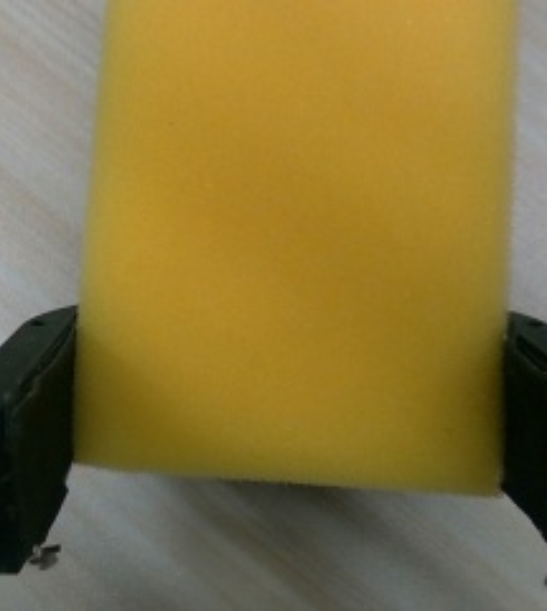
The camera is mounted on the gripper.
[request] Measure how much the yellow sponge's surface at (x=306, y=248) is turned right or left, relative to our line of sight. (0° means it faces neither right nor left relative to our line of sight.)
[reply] 5° right
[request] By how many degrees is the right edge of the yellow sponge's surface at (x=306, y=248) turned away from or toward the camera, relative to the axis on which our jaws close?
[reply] 3° toward
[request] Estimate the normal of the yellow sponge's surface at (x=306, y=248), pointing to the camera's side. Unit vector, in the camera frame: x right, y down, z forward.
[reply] [0.03, -0.05, -1.00]
